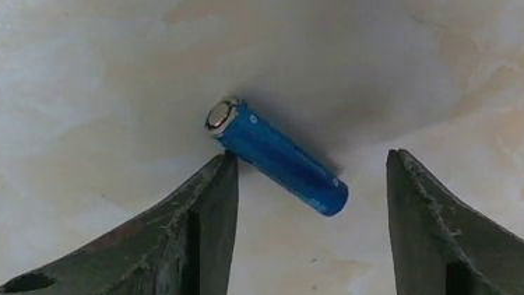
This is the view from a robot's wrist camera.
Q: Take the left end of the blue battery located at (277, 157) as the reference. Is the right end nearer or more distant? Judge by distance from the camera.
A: more distant
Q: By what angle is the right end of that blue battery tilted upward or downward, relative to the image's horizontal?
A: 37 deg down
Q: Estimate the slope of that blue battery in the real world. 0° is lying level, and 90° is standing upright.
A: 3 deg
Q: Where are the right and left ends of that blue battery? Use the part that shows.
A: (343, 206) and (212, 108)
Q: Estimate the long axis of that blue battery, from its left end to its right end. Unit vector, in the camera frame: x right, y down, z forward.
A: (0.70, 0.52, 0.49)
